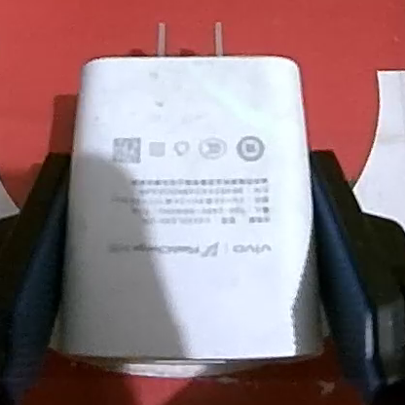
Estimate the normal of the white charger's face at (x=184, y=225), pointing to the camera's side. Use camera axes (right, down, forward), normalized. [-0.01, -0.39, -0.92]
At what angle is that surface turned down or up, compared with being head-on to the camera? up by 21°
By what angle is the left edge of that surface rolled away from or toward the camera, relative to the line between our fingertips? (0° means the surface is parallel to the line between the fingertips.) away by 2°
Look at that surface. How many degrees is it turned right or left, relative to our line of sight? left by 2°
